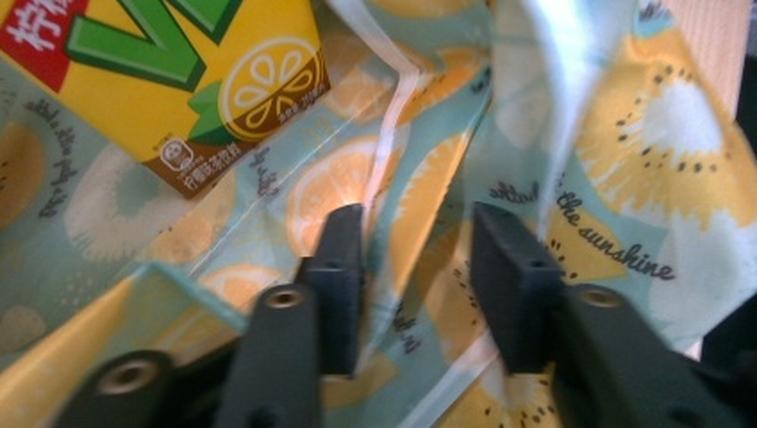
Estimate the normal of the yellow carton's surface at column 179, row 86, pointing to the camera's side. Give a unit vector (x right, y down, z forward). (0.65, 0.65, -0.39)
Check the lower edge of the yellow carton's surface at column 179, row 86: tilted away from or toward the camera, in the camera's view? away
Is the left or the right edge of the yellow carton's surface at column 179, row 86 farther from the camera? right
